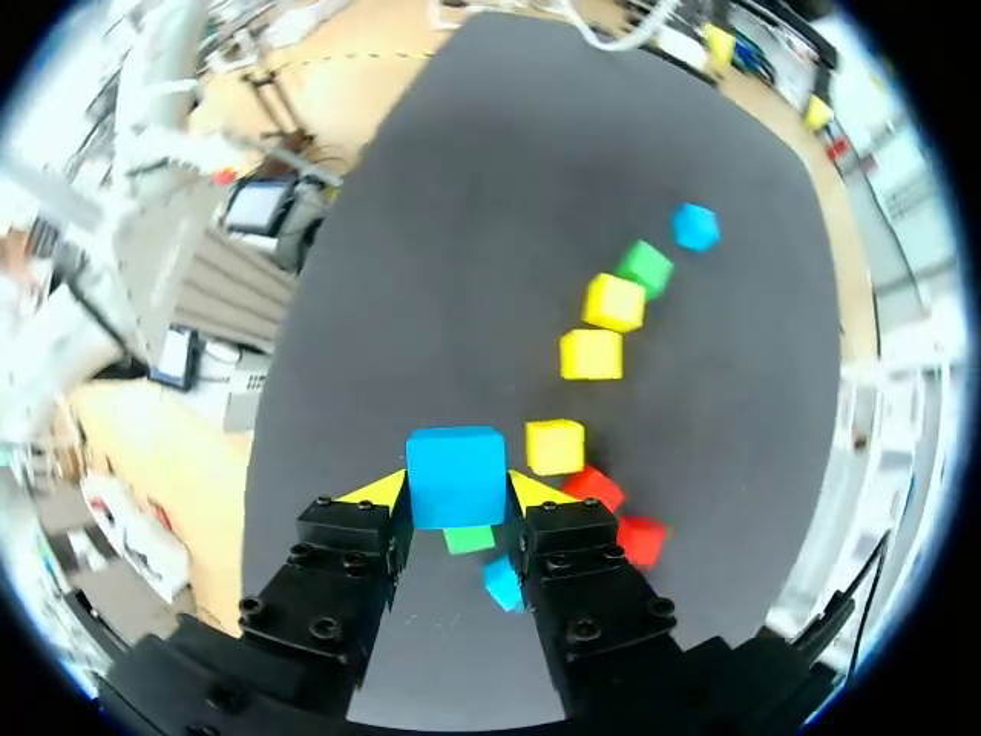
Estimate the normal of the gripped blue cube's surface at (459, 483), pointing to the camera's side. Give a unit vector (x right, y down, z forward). x=0.18, y=-0.10, z=-0.98
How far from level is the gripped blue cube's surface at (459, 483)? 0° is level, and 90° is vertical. 7 degrees
